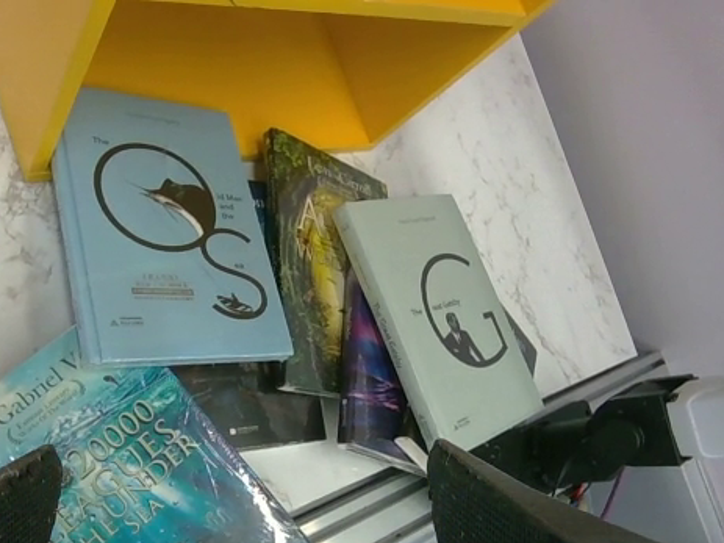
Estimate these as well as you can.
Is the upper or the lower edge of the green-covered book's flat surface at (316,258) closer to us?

the lower edge

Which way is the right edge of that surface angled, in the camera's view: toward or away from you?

away from me

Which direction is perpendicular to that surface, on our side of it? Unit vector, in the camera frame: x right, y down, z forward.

[0.75, -0.31, -0.58]

